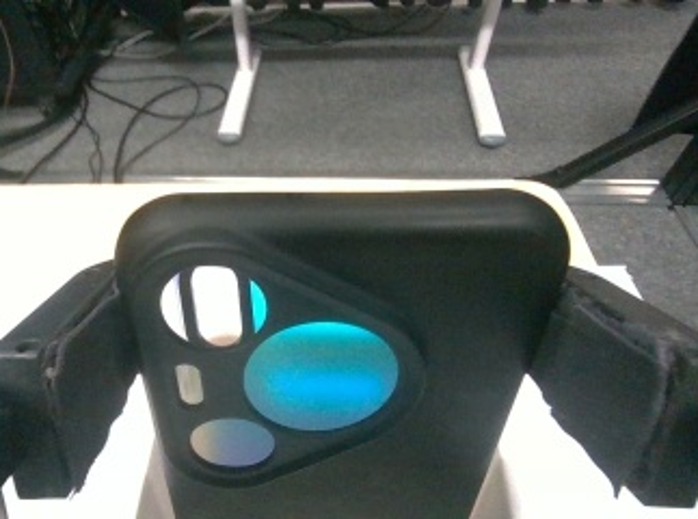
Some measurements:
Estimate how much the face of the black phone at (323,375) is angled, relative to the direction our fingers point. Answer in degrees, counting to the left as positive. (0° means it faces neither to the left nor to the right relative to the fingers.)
-1
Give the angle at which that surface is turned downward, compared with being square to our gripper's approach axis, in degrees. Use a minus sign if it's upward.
7
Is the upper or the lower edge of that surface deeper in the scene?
The lower edge.
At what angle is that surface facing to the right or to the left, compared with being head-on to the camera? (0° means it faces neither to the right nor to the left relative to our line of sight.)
To the right by 6°.
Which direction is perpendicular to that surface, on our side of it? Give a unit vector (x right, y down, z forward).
x=0.14, y=0.42, z=-0.90
